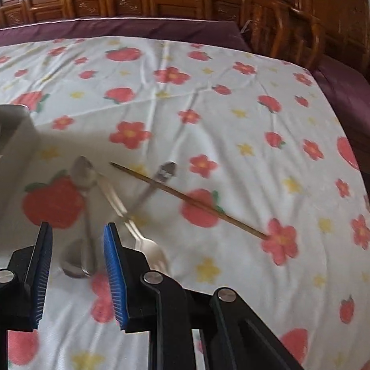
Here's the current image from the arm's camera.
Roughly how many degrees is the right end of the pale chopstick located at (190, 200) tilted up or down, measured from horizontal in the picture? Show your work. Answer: Ends: right (267, 238); left (110, 162)
Result: 26 degrees down.
